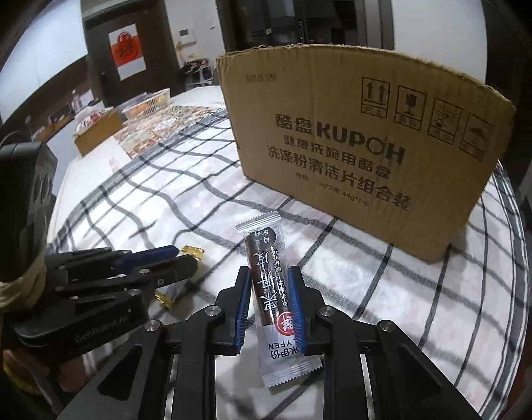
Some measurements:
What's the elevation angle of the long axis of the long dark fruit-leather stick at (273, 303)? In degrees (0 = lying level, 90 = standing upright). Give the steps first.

Ends: lower (285, 390); upper (261, 213)
Axis, upper to lower (right, down, forward): [0.11, 0.77, -0.63]
Up: [-0.14, -0.70, -0.70]
Result: 7 degrees

